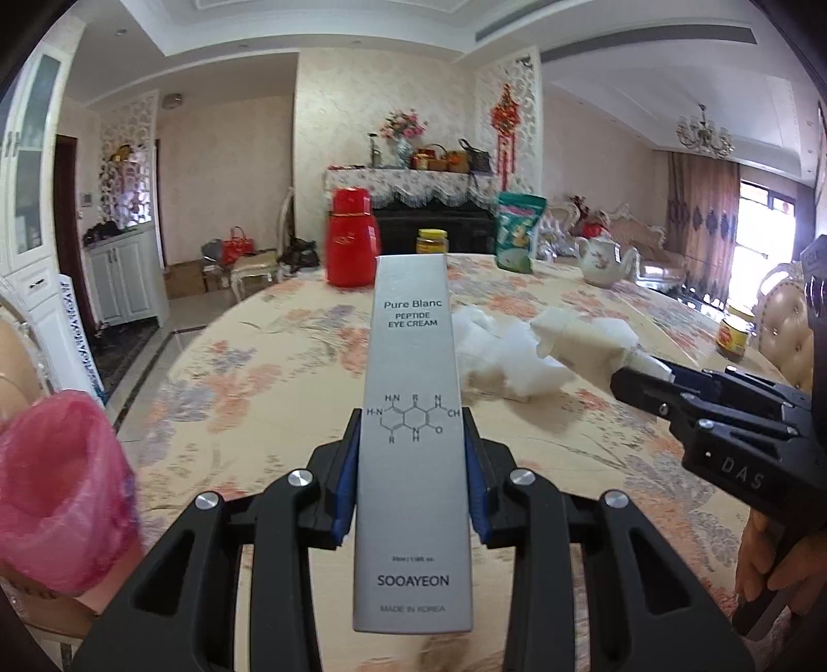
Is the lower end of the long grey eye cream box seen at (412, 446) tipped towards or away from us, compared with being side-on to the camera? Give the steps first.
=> Ends: lower (415, 634); upper (409, 254)
Axis, upper to lower (right, down, forward): x=0.02, y=0.78, z=-0.63
Result: towards
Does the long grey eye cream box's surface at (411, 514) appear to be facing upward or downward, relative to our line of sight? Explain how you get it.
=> Normal (right, down, forward): x=-0.03, y=-0.64, z=-0.76
Result: up
